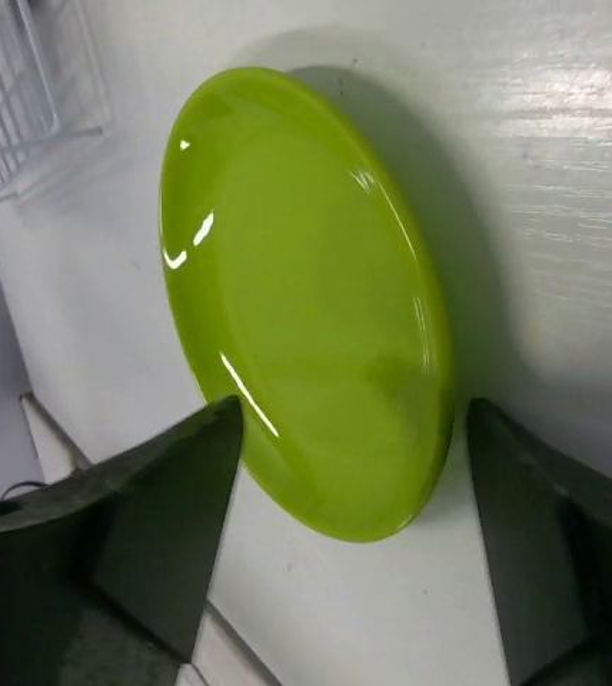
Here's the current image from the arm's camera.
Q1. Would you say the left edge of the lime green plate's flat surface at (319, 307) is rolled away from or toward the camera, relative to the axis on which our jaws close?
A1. away

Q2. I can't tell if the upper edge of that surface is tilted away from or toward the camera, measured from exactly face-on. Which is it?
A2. toward

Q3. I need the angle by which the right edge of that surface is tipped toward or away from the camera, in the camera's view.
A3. 52° toward

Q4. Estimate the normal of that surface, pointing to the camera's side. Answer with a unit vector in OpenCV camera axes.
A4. [-0.78, 0.29, -0.56]

